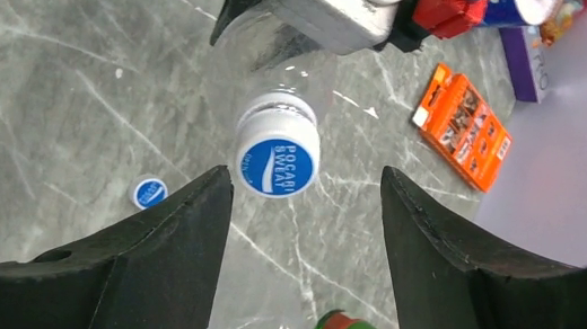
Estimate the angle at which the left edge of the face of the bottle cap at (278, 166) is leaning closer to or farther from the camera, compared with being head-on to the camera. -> 3° closer
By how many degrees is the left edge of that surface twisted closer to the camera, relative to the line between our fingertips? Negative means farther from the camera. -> 8
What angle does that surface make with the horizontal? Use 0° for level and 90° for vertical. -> 33°
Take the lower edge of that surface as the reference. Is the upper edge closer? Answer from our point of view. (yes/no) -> Yes
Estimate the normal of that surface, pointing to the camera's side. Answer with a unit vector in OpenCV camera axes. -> (0.07, 0.53, -0.84)
